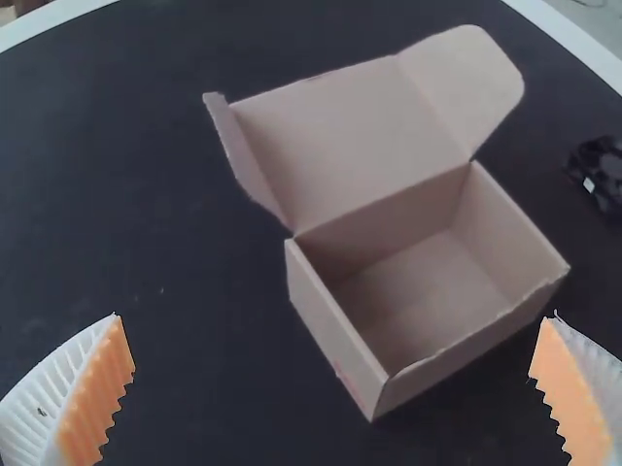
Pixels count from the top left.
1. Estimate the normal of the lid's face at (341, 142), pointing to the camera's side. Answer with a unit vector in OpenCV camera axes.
x=0.09, y=-0.42, z=-0.90
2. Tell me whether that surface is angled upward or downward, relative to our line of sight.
Up.
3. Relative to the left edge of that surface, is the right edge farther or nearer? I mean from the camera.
Farther.
